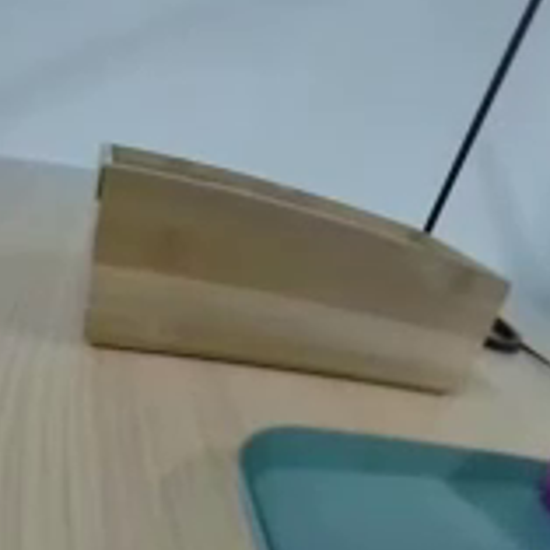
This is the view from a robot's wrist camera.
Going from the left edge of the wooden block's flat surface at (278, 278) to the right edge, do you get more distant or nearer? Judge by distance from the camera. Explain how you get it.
Normal (right, down, forward): [0.34, 0.27, -0.90]
Result: More distant.
